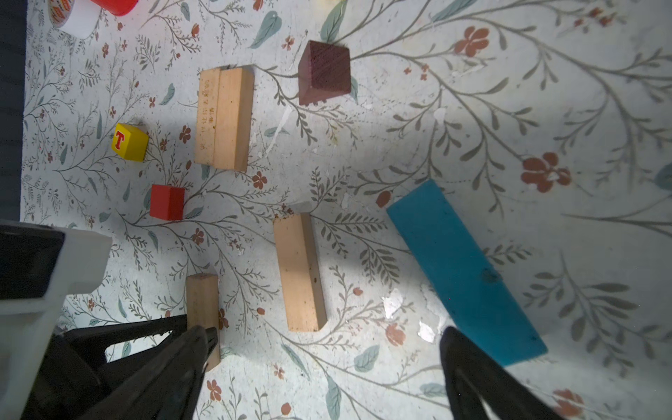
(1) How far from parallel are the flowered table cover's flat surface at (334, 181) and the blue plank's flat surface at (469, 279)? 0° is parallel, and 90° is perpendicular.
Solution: 1°
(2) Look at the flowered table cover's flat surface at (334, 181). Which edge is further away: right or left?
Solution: Left
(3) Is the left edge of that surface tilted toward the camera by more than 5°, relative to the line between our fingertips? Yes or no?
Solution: No
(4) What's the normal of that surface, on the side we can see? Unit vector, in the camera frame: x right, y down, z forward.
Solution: (-0.38, 0.02, -0.92)
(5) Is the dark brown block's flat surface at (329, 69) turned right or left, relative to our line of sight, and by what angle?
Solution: 24° right
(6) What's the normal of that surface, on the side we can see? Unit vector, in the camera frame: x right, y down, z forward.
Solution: (0.38, -0.01, -0.92)
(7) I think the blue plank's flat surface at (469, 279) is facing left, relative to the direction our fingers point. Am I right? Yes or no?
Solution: Yes
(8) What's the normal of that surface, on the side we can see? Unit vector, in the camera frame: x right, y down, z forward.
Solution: (-0.39, 0.03, -0.92)
